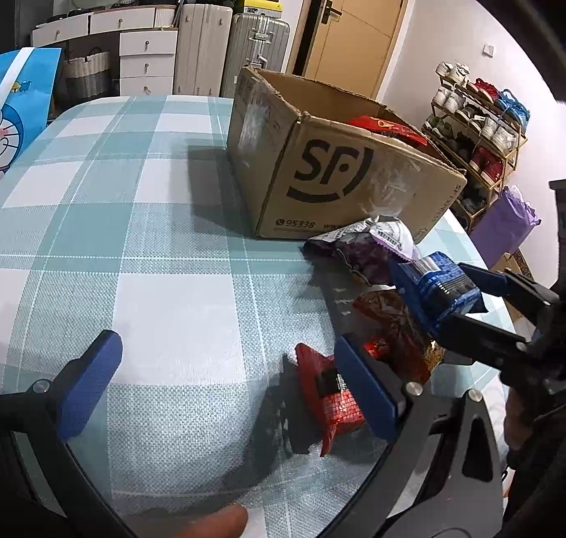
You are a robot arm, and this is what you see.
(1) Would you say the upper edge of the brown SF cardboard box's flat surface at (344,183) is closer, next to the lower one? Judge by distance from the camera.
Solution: yes
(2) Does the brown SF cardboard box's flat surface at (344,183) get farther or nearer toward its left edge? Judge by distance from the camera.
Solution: nearer
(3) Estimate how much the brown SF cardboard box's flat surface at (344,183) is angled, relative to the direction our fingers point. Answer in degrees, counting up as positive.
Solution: -37
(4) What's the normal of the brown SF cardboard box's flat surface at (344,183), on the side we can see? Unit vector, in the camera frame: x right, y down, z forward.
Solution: (0.21, 0.82, -0.54)
